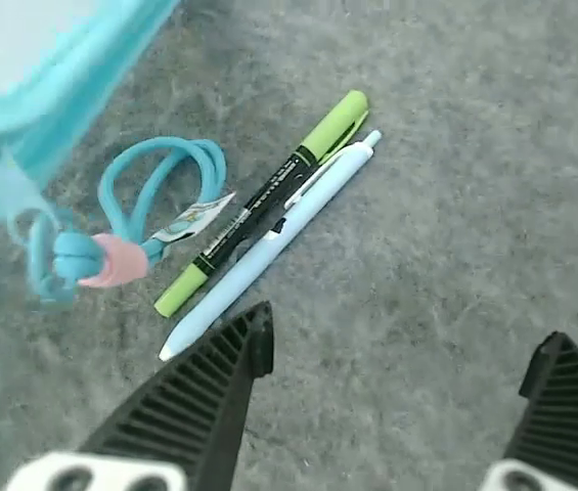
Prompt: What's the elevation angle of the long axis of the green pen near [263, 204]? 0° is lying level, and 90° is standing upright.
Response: 2°

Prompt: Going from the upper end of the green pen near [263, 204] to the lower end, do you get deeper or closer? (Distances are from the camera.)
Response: Closer

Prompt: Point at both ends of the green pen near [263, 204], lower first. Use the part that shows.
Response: [158, 311] and [367, 97]

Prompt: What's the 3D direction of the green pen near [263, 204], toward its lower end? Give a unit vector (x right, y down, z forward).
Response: x=-0.68, y=0.72, z=-0.11

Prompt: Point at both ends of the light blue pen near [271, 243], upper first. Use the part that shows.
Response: [376, 130] and [161, 360]

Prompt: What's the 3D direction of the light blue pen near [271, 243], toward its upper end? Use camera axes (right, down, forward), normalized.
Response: x=0.68, y=-0.73, z=0.11

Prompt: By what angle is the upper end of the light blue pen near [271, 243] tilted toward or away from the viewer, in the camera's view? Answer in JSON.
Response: {"direction": "away", "degrees": 5}

